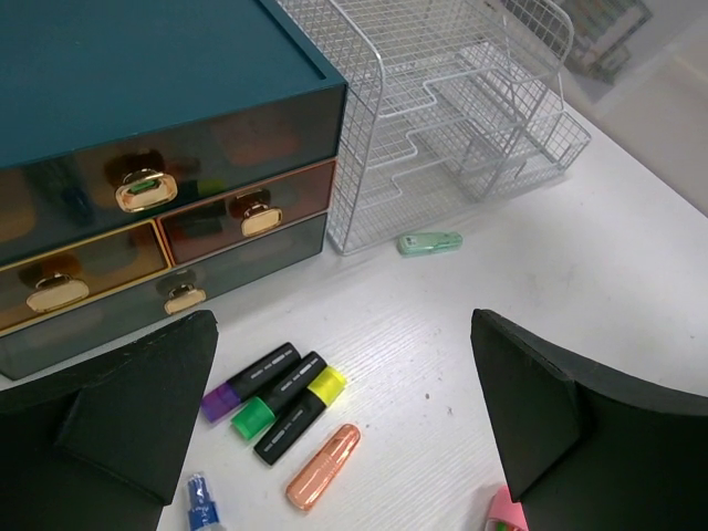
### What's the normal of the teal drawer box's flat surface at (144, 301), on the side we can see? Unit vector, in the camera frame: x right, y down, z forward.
[0.53, 0.75, -0.40]

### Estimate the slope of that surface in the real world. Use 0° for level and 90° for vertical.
90 degrees

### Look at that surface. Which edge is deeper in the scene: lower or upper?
Lower

